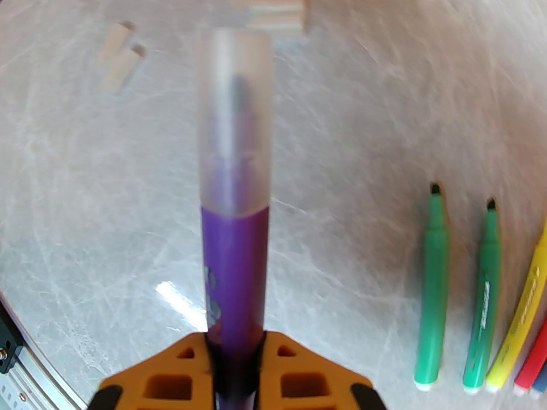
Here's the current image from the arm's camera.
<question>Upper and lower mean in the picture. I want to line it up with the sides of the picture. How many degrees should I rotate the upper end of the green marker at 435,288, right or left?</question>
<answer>Turn it 3° left</answer>
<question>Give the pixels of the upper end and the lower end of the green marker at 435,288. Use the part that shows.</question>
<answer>434,183 and 422,391</answer>
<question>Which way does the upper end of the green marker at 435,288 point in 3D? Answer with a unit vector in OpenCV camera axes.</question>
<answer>[-0.02, -1.00, 0.10]</answer>
